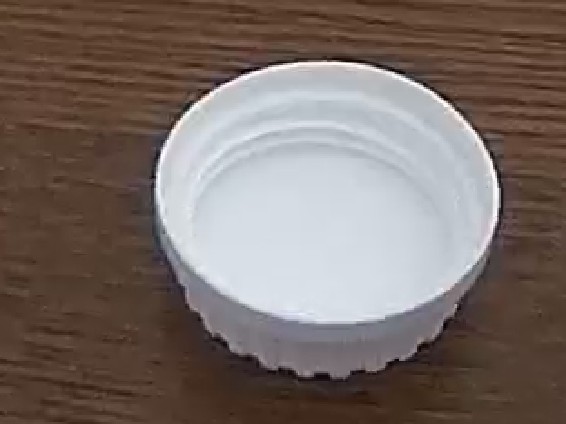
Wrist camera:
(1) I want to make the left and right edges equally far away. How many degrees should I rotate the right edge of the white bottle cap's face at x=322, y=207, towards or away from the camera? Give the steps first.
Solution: Normal (right, down, forward): [-0.12, -0.23, -0.97]
Result: turn it away from the camera by 5°
